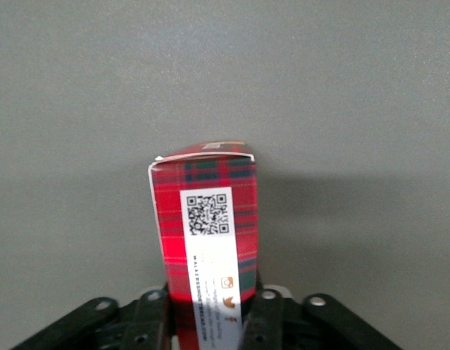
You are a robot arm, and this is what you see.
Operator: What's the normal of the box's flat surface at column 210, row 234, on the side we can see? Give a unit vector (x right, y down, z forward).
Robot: x=-0.09, y=0.24, z=-0.97
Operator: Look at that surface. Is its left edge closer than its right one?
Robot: No.
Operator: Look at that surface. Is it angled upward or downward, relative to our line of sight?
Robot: Downward.
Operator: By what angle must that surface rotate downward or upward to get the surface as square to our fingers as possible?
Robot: Turn it upward by 5°.
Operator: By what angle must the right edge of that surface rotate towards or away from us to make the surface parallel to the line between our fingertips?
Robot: Turn it away from us by 3°.
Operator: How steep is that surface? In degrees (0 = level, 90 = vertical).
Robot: 5°.
